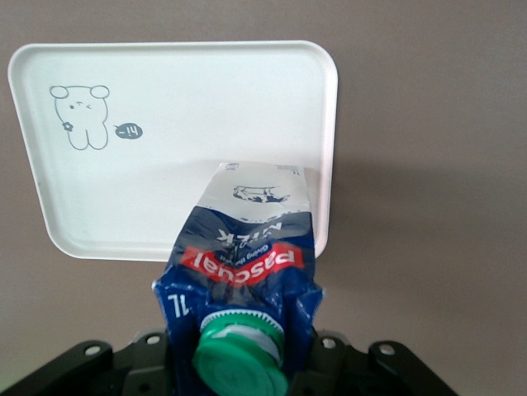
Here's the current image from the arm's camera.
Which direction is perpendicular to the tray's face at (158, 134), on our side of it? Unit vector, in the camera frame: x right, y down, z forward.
[-0.07, 0.33, -0.94]
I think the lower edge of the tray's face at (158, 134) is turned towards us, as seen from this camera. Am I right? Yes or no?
No
